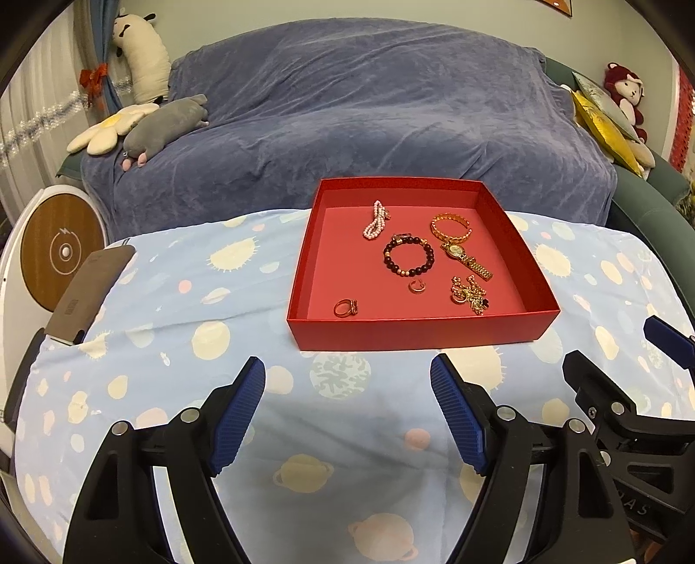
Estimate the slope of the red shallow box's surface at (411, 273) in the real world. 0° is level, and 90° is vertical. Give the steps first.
Normal (right, down, forward): [-0.07, -0.67, -0.74]
Up: [-0.05, -0.67, -0.74]
Result: 1 degree.

